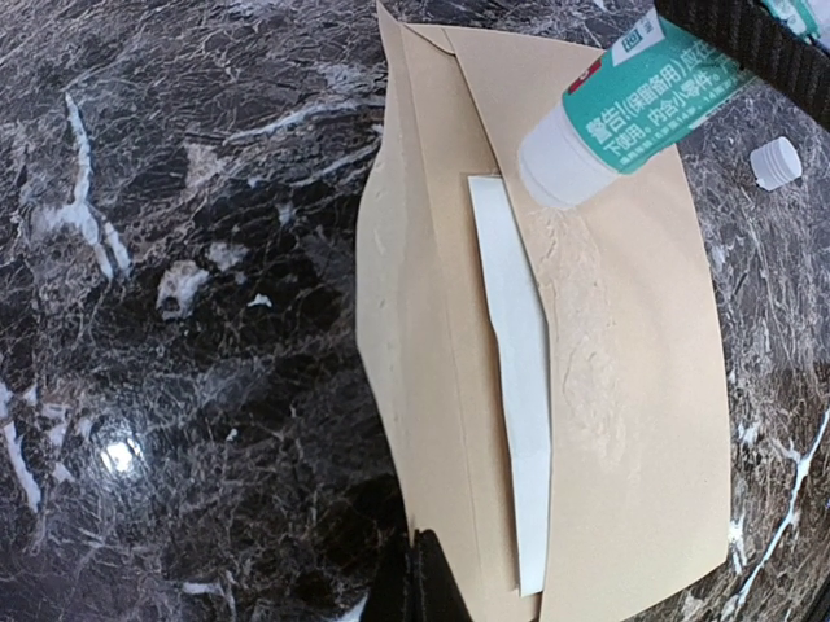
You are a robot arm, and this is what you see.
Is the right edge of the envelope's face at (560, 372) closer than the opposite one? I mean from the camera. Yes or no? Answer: no
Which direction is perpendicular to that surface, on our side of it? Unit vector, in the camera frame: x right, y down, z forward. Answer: [0.27, -0.16, -0.95]
